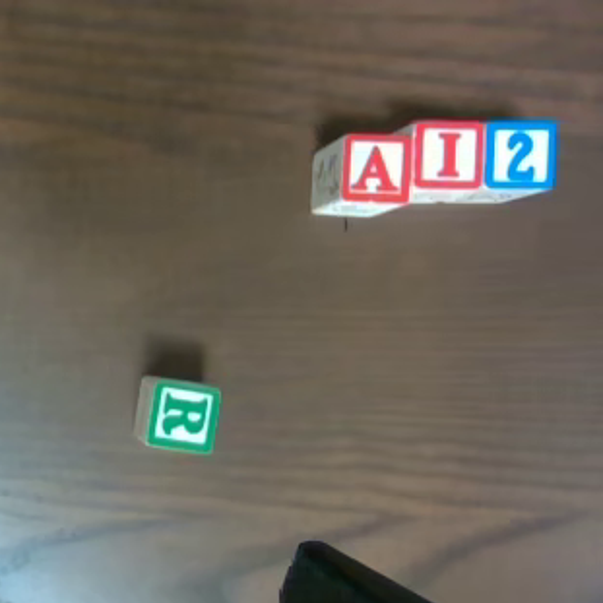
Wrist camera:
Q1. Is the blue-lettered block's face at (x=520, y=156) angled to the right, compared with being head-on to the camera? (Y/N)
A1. Y

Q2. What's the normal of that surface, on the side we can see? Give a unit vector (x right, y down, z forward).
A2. x=0.39, y=-0.06, z=-0.92

